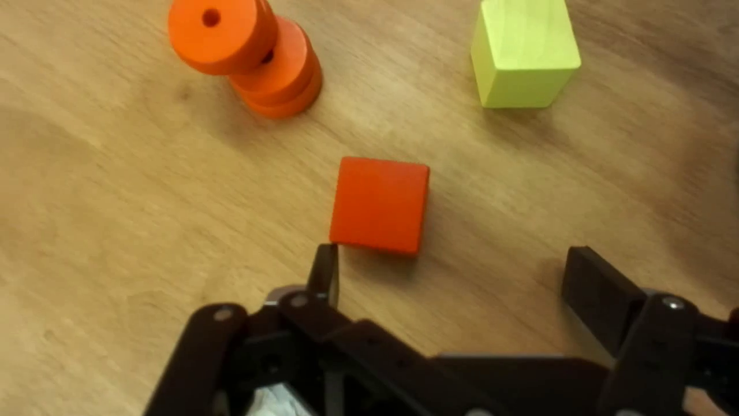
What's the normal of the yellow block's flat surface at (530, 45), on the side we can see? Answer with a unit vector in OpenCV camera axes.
[-0.13, -0.15, -0.98]
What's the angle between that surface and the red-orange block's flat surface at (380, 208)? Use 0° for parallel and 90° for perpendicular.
3 degrees.
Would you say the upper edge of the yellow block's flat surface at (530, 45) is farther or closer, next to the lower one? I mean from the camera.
Farther.
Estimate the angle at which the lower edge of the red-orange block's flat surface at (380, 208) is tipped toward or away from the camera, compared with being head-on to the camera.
Toward by 5 degrees.
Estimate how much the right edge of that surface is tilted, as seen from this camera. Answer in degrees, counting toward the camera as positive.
6
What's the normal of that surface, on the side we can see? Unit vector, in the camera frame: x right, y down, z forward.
[-0.13, -0.09, -0.99]
